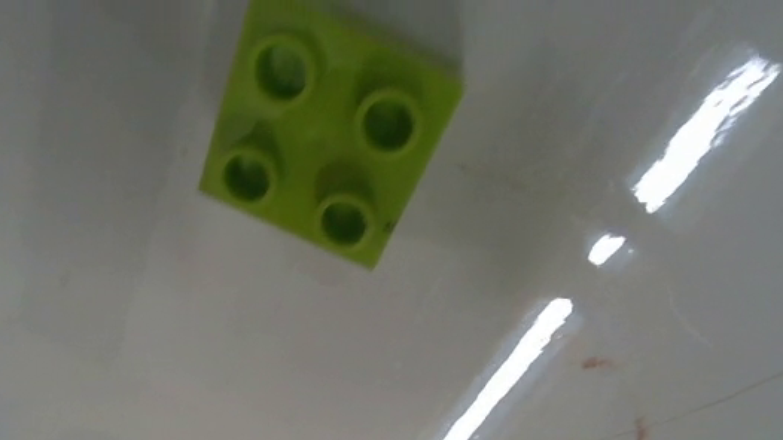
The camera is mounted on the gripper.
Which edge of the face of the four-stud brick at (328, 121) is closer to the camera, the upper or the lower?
upper

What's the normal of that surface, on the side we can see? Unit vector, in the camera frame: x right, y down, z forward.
x=-0.05, y=0.33, z=-0.94

